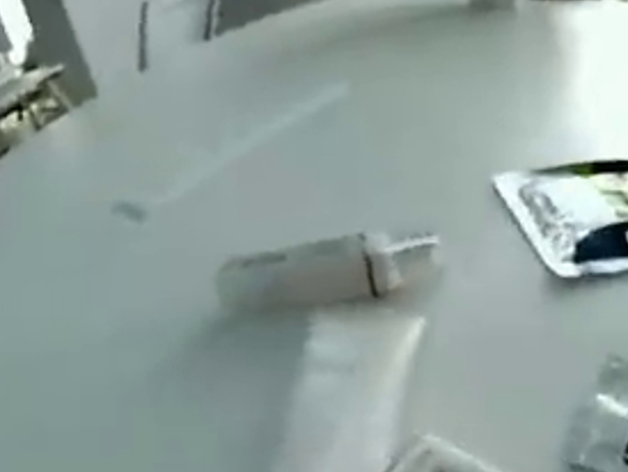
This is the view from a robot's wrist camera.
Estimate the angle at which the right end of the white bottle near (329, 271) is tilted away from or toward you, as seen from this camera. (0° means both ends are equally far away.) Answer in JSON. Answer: {"direction": "toward", "degrees": 3}
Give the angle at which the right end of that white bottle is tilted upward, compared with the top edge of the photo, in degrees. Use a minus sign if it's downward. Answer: 10
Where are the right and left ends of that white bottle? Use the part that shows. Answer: (440, 253) and (218, 291)
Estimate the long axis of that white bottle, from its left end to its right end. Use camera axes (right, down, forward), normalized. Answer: [0.98, -0.18, -0.08]
